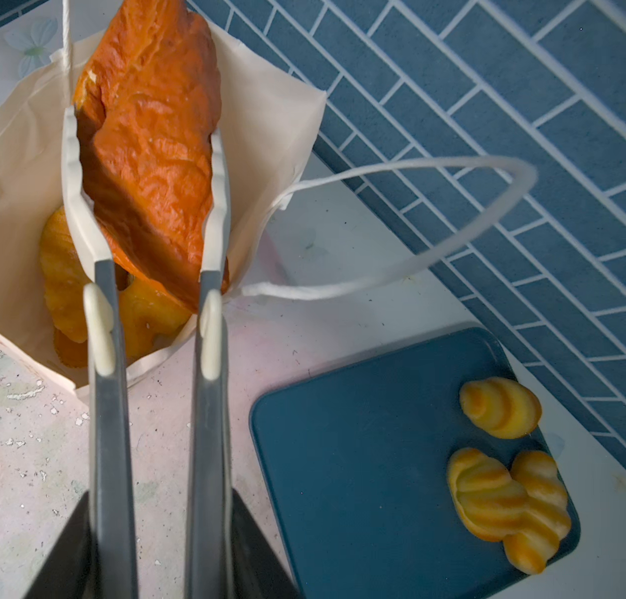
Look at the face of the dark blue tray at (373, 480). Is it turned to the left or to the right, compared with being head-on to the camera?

to the right

